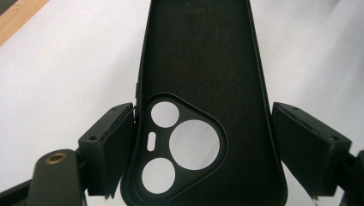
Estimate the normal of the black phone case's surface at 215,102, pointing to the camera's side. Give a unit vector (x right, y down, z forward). (-0.10, -0.39, -0.91)
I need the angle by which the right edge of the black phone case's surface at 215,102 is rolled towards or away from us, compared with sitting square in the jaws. 6 deg towards
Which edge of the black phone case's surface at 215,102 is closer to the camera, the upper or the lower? Lower
